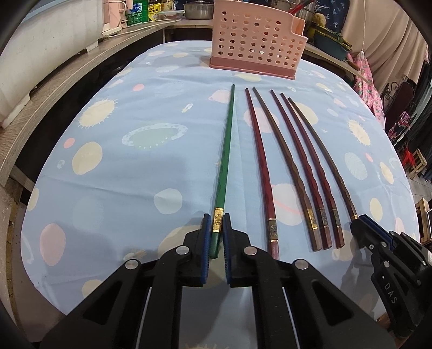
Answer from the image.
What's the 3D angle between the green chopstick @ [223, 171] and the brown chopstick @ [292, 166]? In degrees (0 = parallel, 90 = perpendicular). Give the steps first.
Ends: lower [212, 258]; upper [233, 84]
Axis, upper to lower (right, down, forward): x=-0.12, y=0.85, z=-0.52
Other ends: upper [253, 88]; lower [318, 250]
Other axis, lower to upper: x=-0.13, y=-0.85, z=0.50
Result: 14°.
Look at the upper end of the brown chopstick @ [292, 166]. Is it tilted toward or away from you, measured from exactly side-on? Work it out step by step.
Ends: upper [253, 88]; lower [318, 250]
Axis, lower to upper (right, down, forward): x=-0.13, y=-0.85, z=0.50
Result: Away from me.
